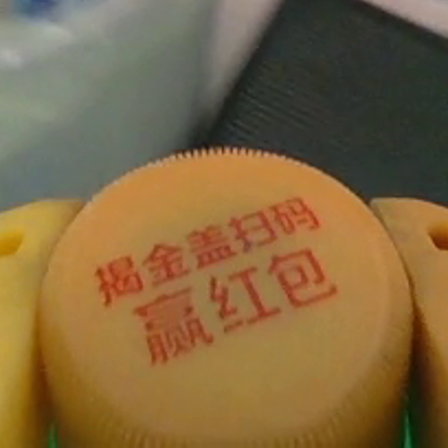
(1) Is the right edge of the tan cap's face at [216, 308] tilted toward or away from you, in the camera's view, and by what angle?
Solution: 3 degrees toward me
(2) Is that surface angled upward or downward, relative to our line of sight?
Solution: upward
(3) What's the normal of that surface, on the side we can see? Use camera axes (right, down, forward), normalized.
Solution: x=-0.04, y=-0.59, z=-0.81
